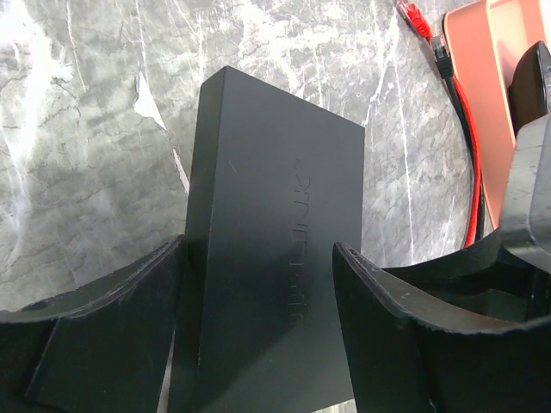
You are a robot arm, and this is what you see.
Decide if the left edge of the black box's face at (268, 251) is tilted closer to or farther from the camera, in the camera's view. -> closer
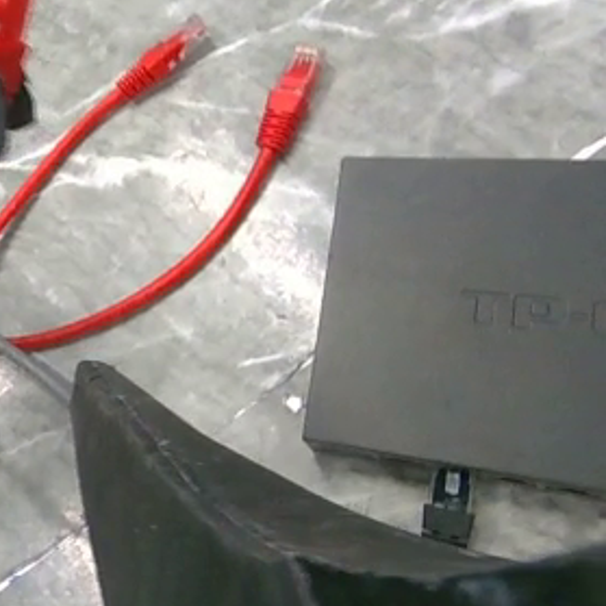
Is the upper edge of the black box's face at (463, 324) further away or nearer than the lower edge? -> further away
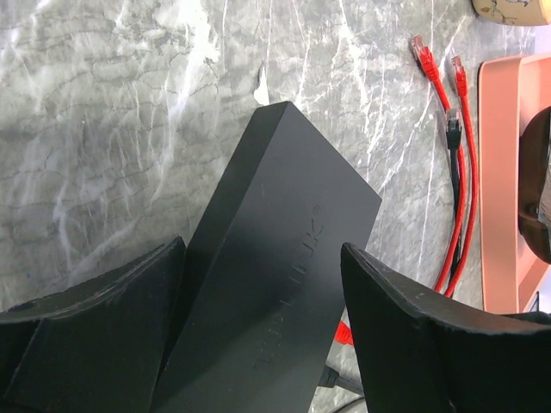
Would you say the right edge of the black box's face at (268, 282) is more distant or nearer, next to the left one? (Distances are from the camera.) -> more distant
